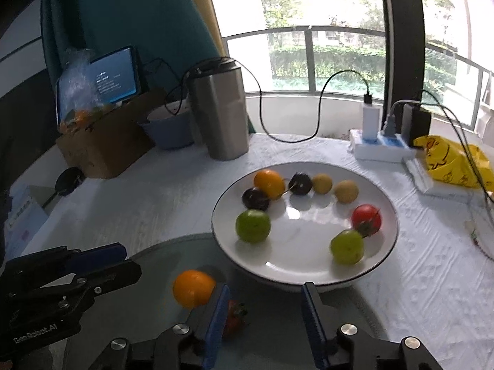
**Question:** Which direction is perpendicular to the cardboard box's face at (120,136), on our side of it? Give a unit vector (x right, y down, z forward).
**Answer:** x=0.92, y=0.12, z=-0.38

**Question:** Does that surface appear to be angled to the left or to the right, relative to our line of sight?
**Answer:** right

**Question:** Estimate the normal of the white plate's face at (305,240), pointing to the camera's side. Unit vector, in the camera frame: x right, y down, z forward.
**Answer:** x=-0.17, y=-0.83, z=-0.52

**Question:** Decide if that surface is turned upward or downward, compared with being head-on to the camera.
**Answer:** up

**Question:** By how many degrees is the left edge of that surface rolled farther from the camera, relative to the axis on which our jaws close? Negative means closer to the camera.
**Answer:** 7

